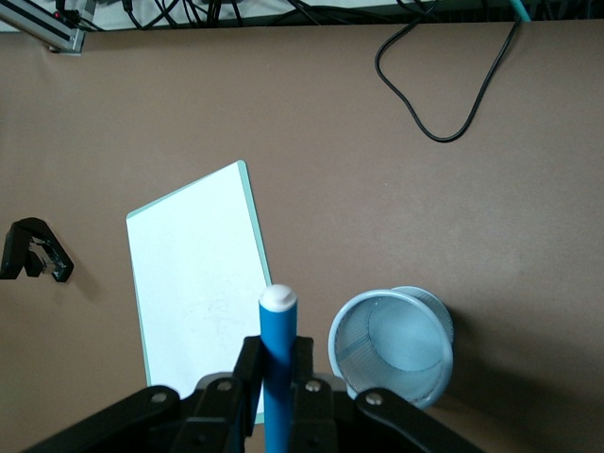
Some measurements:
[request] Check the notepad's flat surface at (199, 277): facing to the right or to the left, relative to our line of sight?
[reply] To the left.
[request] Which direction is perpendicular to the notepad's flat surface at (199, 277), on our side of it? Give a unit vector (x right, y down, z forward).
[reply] [-0.45, -0.12, -0.89]
